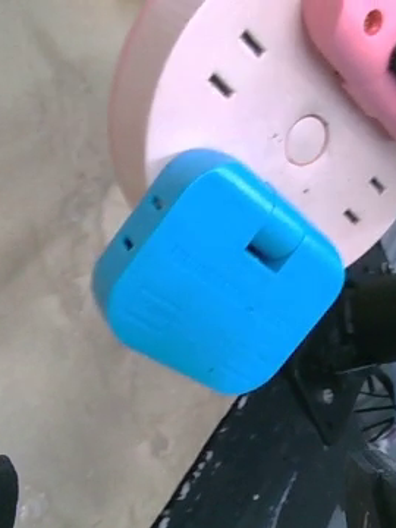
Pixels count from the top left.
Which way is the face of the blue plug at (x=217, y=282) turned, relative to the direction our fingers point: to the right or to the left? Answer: to the right
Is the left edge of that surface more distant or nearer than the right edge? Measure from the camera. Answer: nearer
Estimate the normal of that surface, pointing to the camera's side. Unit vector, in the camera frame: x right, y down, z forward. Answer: [0.39, 0.34, -0.86]
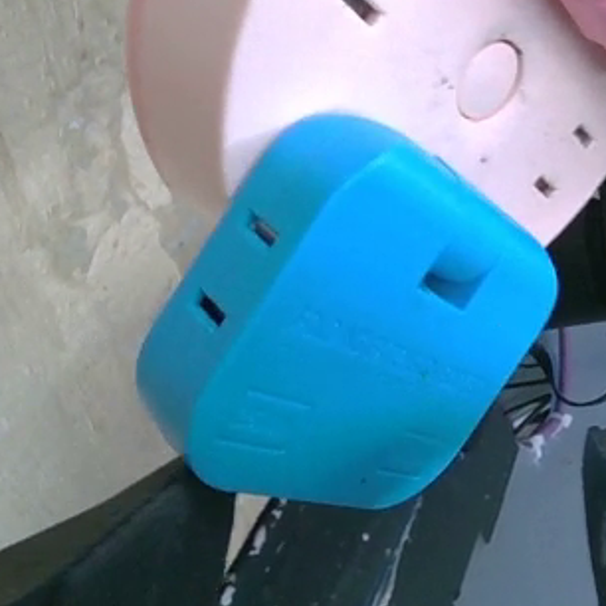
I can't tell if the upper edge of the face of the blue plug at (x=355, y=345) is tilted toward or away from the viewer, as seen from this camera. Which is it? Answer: toward the viewer
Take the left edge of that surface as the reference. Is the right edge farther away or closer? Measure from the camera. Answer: farther away
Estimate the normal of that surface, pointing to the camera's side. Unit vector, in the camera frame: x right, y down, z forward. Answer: [0.52, 0.47, -0.72]
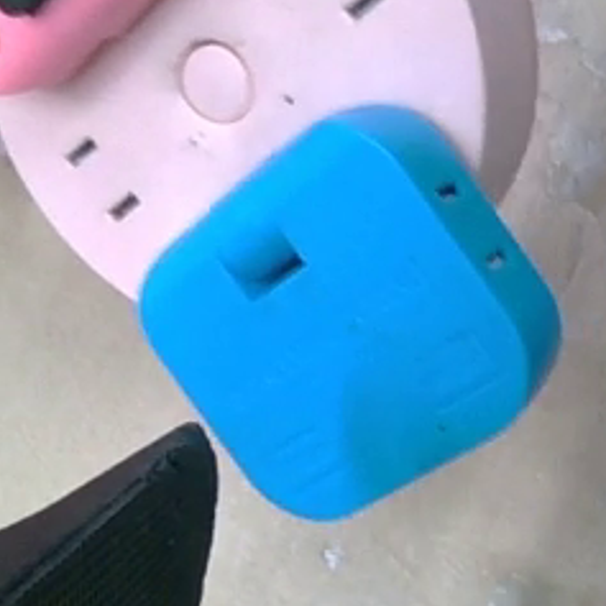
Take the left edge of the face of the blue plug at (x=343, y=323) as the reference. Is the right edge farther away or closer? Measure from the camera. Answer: closer
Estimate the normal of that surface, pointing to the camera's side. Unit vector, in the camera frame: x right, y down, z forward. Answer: [-0.54, 0.36, -0.76]
